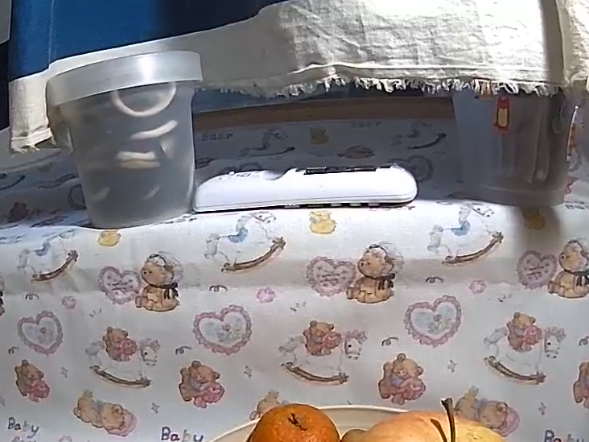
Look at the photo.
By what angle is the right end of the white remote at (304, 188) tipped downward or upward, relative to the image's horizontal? Up by 2°
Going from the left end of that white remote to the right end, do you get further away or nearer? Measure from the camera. Nearer
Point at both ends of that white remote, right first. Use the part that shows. (417, 186) and (192, 195)
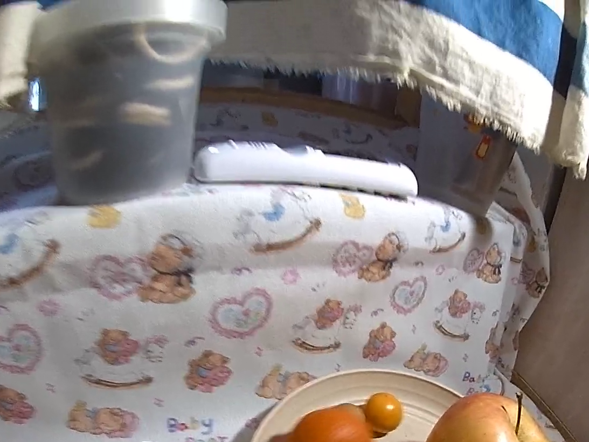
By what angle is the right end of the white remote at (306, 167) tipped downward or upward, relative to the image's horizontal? Down by 7°
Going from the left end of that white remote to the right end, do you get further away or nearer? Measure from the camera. Further away
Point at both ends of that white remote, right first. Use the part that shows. (418, 188) and (193, 161)
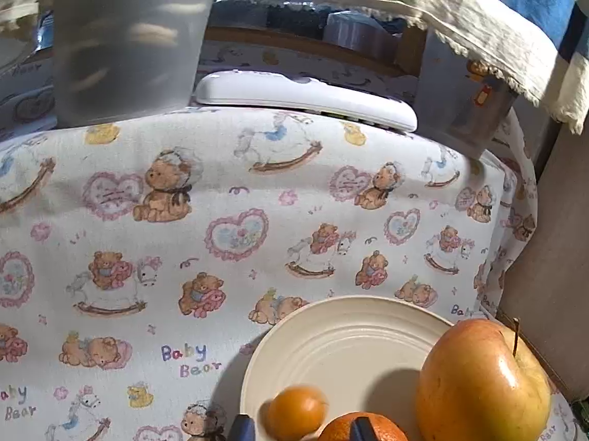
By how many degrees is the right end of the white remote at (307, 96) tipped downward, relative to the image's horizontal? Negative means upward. 10
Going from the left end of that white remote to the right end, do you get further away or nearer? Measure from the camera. Further away
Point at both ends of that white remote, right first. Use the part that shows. (417, 124) and (194, 87)
